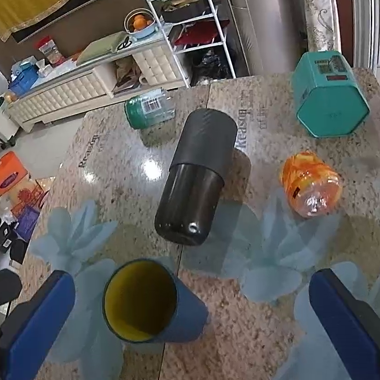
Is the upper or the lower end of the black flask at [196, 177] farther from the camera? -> the upper end
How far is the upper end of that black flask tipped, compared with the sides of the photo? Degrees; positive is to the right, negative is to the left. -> 18
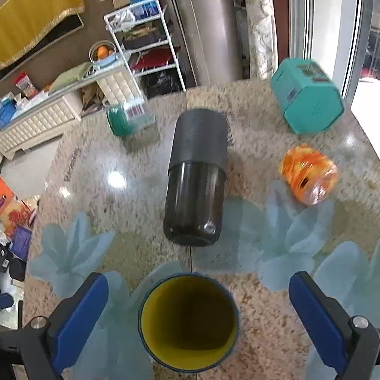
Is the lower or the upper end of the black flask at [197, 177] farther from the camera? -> the upper end
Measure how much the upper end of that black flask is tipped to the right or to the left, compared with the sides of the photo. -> to the right by 6°
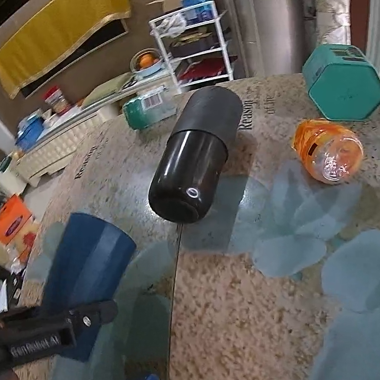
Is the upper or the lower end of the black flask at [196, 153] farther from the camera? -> the upper end
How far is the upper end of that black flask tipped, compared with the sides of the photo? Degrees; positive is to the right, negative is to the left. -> 20
